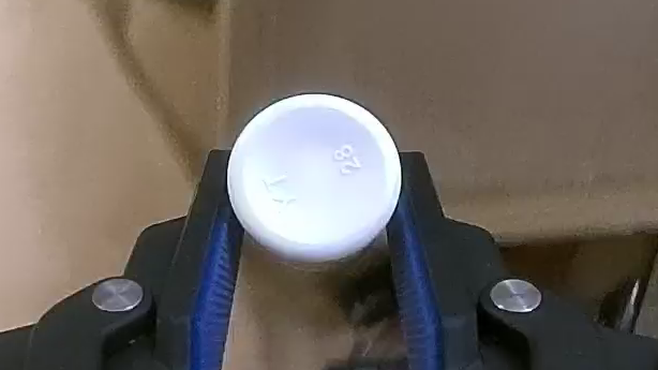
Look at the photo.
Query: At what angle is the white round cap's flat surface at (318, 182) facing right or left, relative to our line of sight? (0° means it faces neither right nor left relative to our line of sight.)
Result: 1° right
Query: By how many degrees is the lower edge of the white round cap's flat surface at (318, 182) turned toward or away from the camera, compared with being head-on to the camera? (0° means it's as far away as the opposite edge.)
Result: 12° toward the camera
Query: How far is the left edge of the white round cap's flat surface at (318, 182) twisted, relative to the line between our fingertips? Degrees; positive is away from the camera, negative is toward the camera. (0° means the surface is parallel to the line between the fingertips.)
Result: 0
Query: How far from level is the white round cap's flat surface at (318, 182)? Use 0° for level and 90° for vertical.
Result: 1°
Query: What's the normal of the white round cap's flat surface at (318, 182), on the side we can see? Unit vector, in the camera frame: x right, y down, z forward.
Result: [0.03, -0.20, -0.98]
